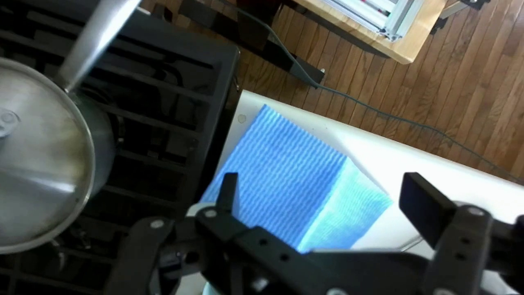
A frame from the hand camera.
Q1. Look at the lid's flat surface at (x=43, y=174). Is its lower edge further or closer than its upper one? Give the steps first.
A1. Normal (right, down, forward): (0.19, 0.11, -0.98)
Result: Further.

